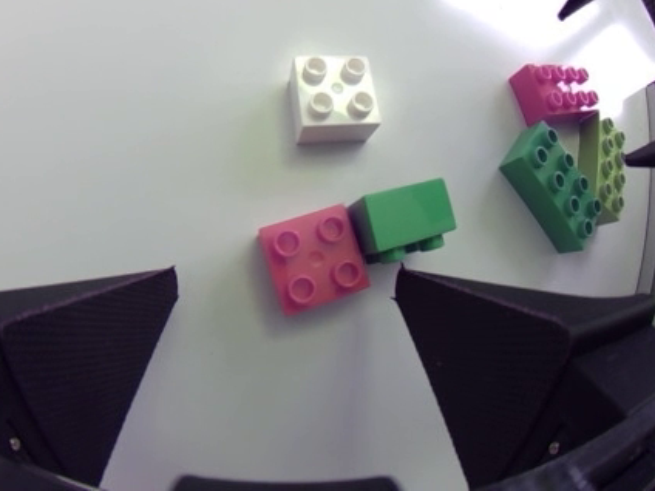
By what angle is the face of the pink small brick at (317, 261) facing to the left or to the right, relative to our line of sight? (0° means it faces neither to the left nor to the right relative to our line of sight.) 10° right.
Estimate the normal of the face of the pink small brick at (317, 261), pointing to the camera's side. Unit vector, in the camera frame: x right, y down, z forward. x=0.20, y=-0.02, z=-0.98
